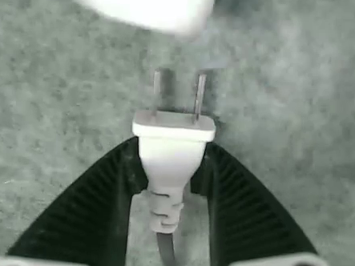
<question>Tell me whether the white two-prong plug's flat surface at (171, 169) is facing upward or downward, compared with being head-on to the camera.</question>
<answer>down</answer>
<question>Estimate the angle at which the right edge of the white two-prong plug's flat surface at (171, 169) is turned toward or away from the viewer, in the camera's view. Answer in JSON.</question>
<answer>{"direction": "toward", "degrees": 2}</answer>
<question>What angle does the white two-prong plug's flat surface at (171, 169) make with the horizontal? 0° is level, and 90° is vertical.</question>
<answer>7°</answer>
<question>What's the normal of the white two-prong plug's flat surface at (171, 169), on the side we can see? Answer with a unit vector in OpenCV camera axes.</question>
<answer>[-0.02, 0.50, -0.86]</answer>
